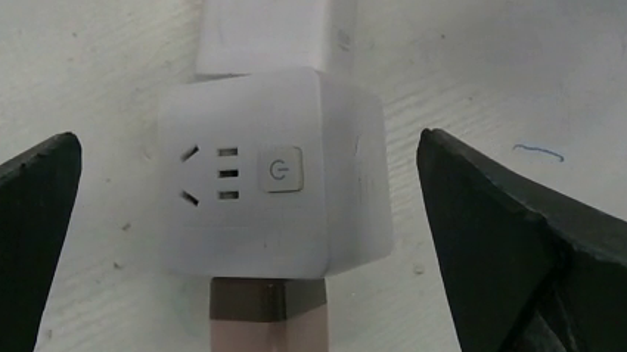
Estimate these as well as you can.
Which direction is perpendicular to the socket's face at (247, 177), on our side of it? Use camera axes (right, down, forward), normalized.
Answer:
(-0.32, 0.01, -0.95)
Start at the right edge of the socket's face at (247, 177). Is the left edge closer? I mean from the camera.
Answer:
No.
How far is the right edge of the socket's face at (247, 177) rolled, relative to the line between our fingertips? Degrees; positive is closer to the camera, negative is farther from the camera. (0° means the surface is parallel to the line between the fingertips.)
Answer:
23
